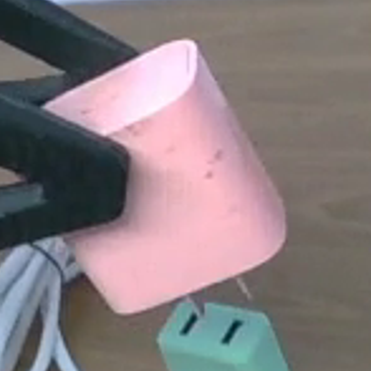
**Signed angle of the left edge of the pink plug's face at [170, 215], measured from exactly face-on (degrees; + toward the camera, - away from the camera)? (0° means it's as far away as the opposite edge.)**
-2

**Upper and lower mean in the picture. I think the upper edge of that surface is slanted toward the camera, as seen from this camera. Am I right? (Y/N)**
Y

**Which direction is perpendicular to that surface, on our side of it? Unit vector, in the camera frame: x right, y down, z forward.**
[-0.02, 0.50, -0.87]

